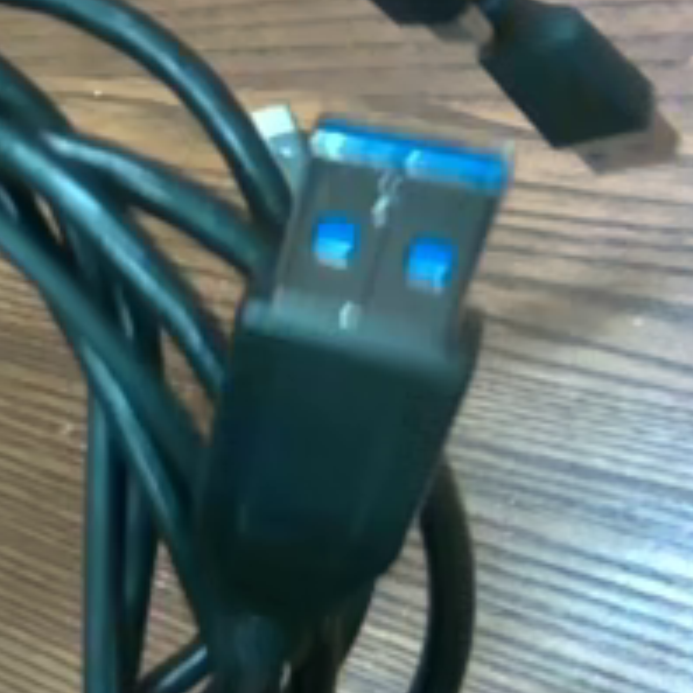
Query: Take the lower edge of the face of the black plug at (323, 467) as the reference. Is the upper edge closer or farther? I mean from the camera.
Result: closer
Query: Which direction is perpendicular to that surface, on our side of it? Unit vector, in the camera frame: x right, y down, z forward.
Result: [-0.14, 0.61, -0.78]
